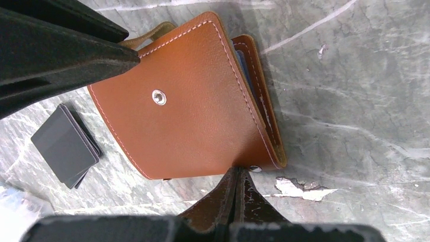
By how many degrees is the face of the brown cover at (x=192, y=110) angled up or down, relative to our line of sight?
28° down
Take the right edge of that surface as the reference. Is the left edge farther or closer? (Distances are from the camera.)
farther
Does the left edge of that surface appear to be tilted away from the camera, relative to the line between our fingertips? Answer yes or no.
yes
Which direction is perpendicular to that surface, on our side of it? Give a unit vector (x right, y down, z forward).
x=-0.43, y=0.44, z=-0.79
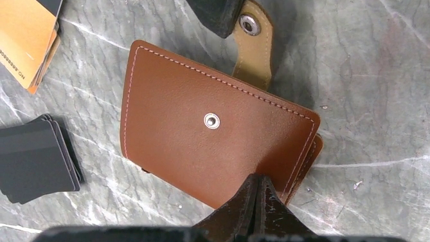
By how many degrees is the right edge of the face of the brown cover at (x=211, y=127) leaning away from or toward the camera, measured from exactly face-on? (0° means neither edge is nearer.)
26° toward
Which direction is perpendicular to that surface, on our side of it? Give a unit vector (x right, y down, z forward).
x=-0.42, y=0.27, z=-0.87
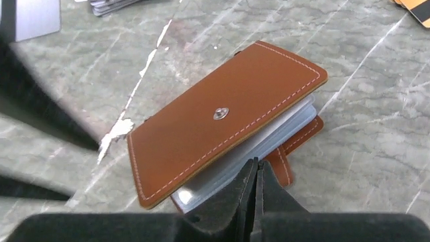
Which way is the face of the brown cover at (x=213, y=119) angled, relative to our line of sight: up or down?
up
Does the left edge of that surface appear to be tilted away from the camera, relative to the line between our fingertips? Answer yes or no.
yes
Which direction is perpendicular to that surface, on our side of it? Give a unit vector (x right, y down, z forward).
x=-0.47, y=-0.69, z=-0.56
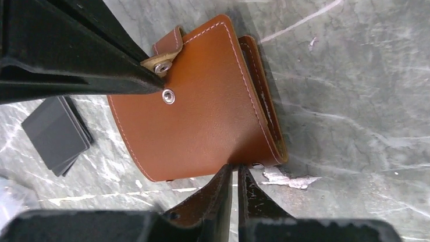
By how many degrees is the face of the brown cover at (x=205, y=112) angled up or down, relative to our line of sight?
21° down
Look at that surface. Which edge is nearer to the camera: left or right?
right
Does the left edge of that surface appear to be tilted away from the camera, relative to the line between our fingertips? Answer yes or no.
yes
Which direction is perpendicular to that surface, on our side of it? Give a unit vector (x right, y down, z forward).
x=-0.46, y=0.34, z=-0.82
